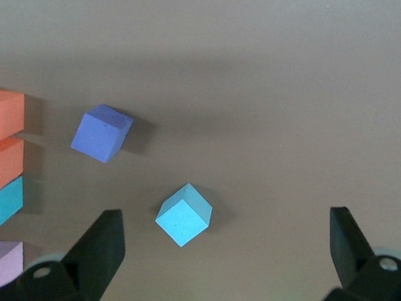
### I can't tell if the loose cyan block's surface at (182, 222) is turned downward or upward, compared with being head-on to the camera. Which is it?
Downward.

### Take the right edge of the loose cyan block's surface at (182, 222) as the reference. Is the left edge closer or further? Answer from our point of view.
Further.

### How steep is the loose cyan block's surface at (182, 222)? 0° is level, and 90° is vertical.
2 deg.

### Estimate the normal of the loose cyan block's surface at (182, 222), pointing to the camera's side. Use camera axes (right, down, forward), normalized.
(-0.13, 0.36, -0.92)

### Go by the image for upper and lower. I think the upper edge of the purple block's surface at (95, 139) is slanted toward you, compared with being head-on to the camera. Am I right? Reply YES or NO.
YES

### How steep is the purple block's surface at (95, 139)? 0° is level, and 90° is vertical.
0 deg.

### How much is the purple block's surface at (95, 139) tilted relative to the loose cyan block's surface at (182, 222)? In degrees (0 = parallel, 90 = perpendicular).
2 deg.

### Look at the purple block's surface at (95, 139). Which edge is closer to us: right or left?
The right edge.

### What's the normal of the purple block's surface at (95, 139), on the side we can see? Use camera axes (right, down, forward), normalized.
(-0.16, 0.36, -0.92)

